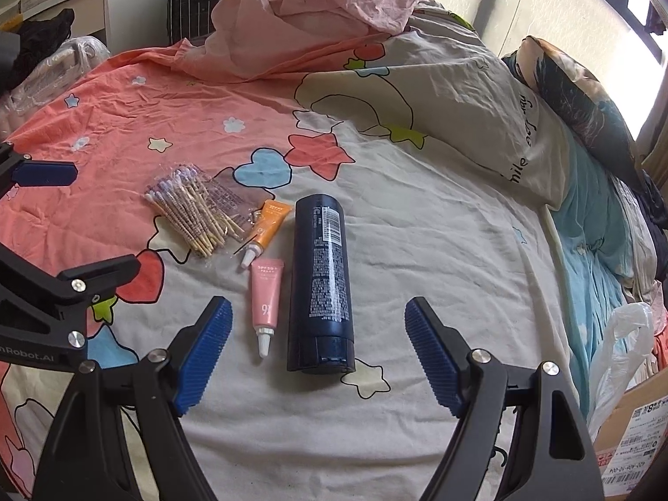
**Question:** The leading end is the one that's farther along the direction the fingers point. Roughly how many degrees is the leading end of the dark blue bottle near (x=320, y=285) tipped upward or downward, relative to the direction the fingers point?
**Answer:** Upward by 37 degrees

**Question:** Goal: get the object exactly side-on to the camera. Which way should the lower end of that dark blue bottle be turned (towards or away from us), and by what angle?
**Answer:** Turn it away from us by 30 degrees

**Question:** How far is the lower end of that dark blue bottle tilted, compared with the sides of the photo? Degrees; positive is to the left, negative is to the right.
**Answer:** -3

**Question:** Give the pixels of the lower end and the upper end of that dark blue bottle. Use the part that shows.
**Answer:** (x=325, y=376) and (x=316, y=194)

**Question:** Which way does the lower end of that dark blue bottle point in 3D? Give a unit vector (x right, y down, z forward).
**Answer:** x=0.07, y=0.83, z=-0.55

